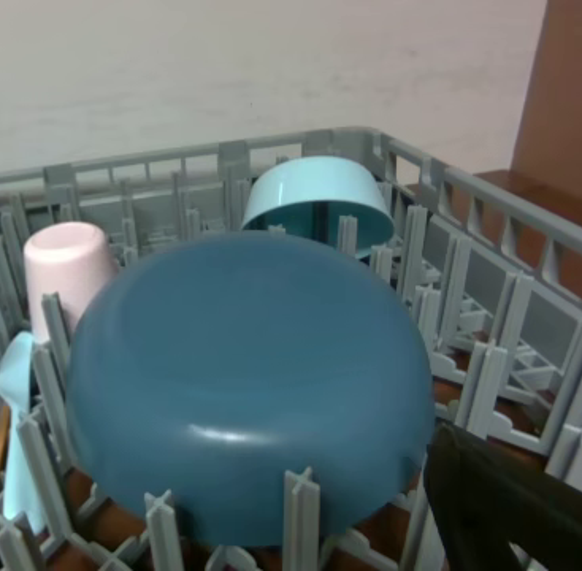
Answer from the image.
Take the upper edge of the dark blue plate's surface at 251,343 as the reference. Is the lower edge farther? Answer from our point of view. No
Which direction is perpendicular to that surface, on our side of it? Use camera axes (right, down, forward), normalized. (0.02, -0.79, -0.62)
